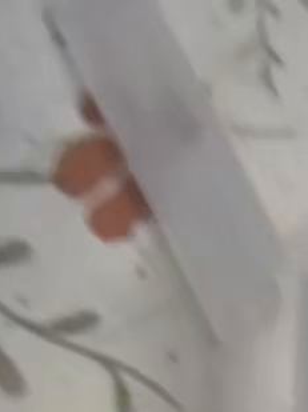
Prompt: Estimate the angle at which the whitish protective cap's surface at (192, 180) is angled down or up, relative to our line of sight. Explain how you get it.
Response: Normal (right, down, forward): [-0.02, -0.53, -0.85]
Result: up by 33 deg

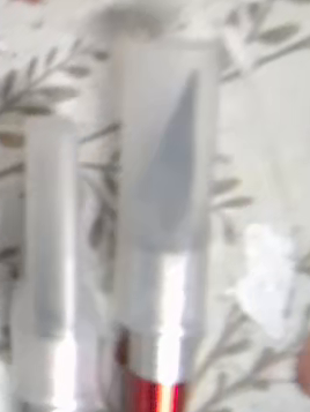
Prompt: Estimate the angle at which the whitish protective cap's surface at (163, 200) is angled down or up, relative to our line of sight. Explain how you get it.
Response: Normal (right, down, forward): [0.48, 0.25, -0.84]
Result: down by 16 deg

